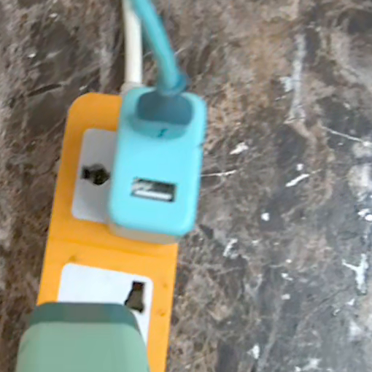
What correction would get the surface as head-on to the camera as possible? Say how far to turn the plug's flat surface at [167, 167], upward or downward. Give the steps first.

Normal (right, down, forward): (0.13, -0.13, -0.98)
Result: Turn it 9° down.

